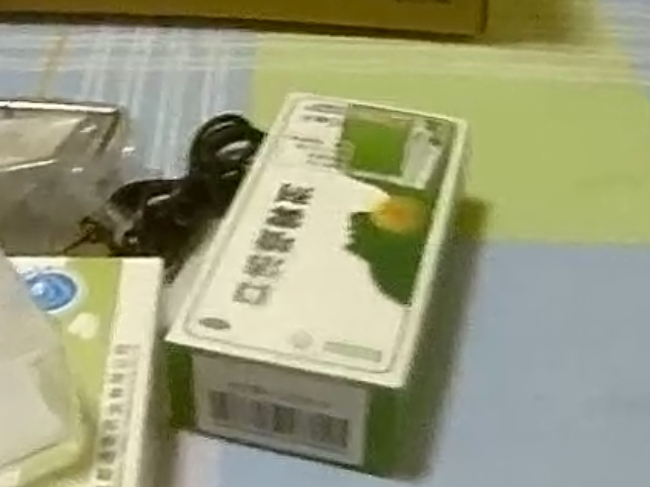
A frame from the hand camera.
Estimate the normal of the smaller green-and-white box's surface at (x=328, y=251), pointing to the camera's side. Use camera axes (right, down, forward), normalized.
(0.06, -0.77, -0.63)
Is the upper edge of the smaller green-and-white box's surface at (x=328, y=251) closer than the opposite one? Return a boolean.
false
